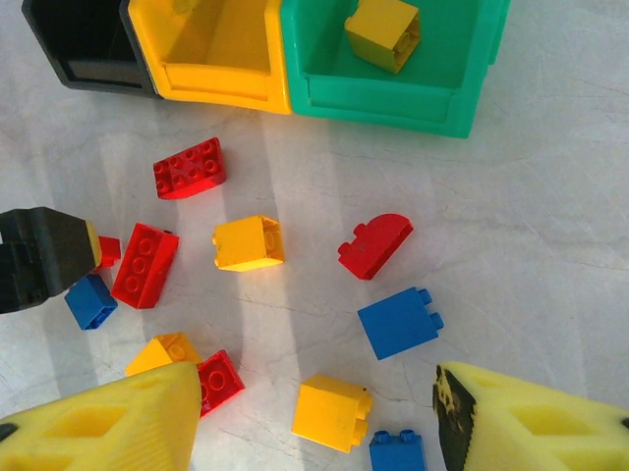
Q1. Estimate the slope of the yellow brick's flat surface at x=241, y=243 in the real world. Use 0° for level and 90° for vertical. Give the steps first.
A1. Normal (right, down, forward): (-0.34, -0.16, -0.93)
Up: (-0.32, -0.14, -0.94)
Result: 2 deg

